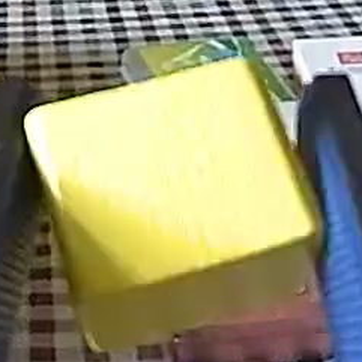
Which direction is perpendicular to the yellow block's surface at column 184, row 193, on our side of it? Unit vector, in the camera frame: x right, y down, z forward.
x=-0.03, y=-0.32, z=-0.95
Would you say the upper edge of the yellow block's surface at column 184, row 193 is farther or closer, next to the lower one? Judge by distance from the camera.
farther
